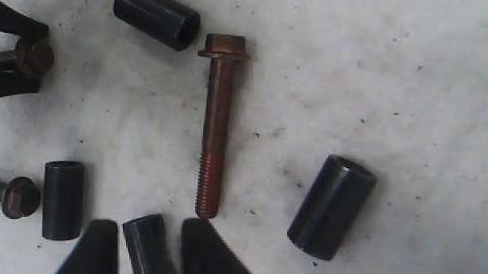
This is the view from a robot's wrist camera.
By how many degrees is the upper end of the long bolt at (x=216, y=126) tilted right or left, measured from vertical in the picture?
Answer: 5° right
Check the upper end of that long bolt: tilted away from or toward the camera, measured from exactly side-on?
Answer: Toward the camera
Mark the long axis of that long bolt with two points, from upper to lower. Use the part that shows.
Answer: (x=224, y=35) and (x=207, y=218)
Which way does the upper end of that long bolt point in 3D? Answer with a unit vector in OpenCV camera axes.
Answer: x=0.10, y=-0.97, z=-0.20
